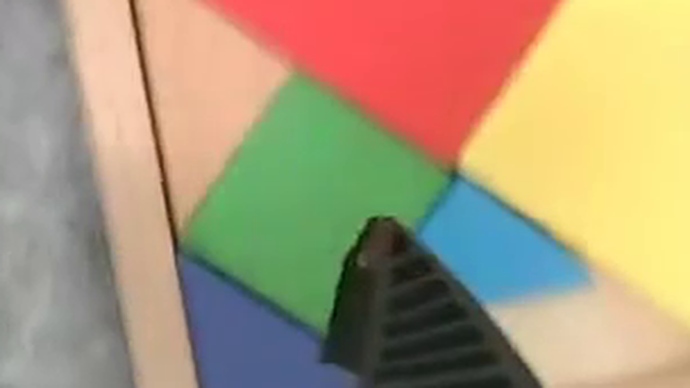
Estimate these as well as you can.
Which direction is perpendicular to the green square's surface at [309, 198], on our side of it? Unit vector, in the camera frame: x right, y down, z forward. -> [0.34, 0.27, -0.90]
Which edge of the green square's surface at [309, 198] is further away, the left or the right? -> right
